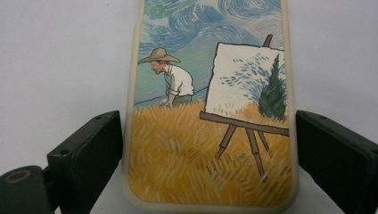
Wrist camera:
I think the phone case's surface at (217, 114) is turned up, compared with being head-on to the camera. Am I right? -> yes
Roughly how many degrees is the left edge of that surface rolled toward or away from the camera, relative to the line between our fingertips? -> away from the camera by 2°
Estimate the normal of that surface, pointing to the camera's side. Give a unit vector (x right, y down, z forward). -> x=-0.02, y=-0.19, z=-0.98
